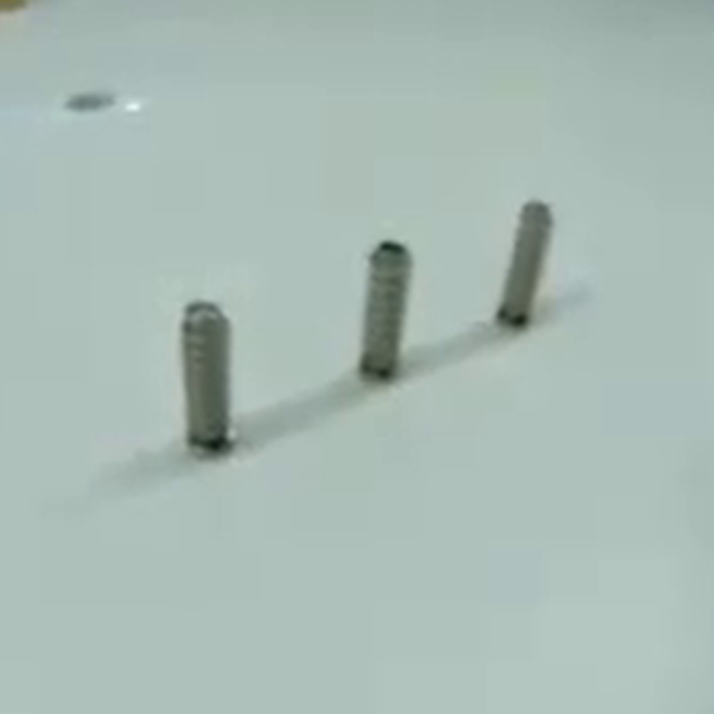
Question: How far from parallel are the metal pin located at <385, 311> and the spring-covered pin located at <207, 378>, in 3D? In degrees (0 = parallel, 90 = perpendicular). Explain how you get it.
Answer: Ends: upper <393, 242>; lower <377, 380>
Axis, lower to upper (right, down, forward): [0.07, -0.77, -0.63]
Other ends: upper <206, 302>; lower <209, 453>
Other axis, lower to upper: [0.10, -0.78, -0.62]
Result: 2°

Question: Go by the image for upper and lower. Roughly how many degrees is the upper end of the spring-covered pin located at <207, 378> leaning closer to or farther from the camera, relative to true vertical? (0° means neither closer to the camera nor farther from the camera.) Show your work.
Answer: Ends: upper <206, 302>; lower <209, 453>
Axis, lower to upper (right, down, forward): [0.10, -0.78, -0.62]
Up: [0.07, -0.77, -0.63]
Result: 0°

